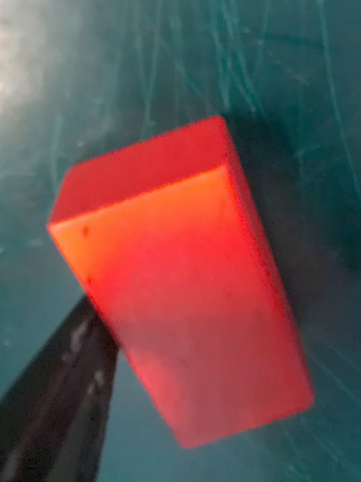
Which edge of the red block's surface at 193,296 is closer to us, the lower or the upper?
the upper edge
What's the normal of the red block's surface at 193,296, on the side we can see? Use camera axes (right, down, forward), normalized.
x=-0.01, y=0.66, z=-0.75
